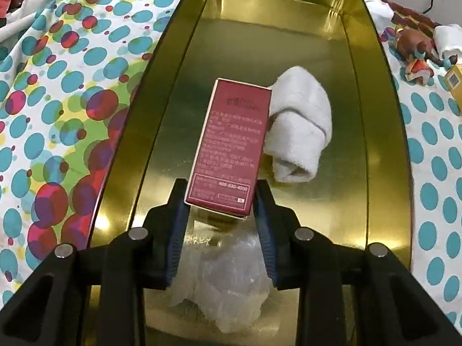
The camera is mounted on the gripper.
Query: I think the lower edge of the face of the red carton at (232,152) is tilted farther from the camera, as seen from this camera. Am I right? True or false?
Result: false
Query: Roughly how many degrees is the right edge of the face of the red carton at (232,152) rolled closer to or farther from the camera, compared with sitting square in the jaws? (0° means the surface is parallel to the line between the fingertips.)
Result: 3 degrees closer to the camera
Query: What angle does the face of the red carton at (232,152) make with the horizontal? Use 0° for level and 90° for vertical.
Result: 8 degrees
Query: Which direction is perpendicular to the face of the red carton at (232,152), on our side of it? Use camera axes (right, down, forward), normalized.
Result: x=0.01, y=-0.16, z=-0.99
